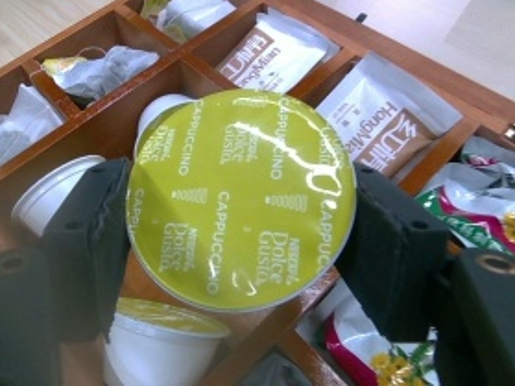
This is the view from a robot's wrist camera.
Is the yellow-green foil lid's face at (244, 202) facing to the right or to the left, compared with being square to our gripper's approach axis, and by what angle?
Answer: To the left by 11°
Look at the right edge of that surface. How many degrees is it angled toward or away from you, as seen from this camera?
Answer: Toward me by 2°
